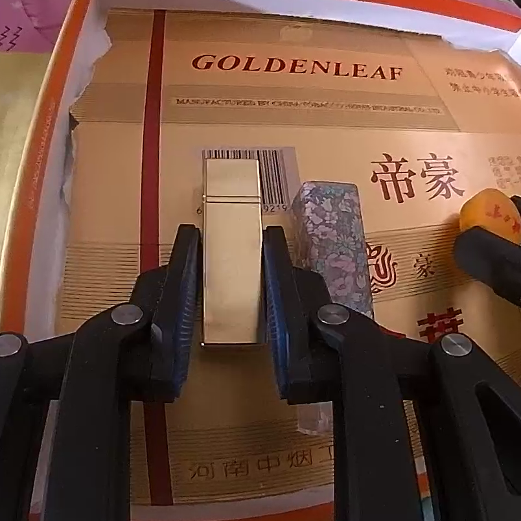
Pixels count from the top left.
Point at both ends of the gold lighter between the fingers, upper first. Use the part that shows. (x=232, y=159) and (x=232, y=345)
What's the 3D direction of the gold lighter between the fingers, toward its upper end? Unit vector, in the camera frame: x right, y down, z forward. [-0.03, -0.96, 0.26]
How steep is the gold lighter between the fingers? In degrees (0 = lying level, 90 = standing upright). 6°
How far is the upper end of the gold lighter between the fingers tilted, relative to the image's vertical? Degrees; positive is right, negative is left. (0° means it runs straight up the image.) 0
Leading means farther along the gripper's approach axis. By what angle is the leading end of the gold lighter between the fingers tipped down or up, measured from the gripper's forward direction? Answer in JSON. {"direction": "up", "degrees": 41}
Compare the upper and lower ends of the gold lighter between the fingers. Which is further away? upper
